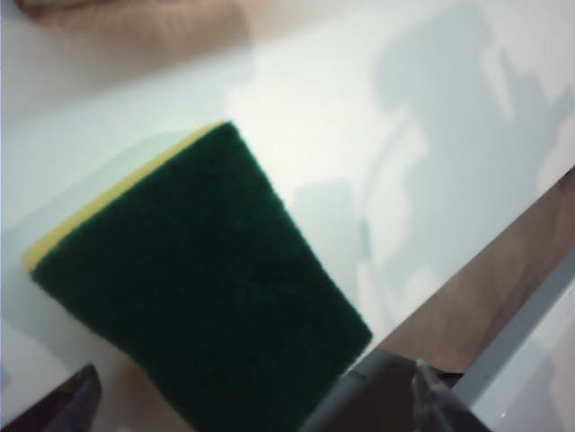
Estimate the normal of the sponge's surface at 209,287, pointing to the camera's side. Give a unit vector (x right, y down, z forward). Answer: (0.52, 0.05, -0.85)
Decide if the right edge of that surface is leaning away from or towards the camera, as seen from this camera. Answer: Away
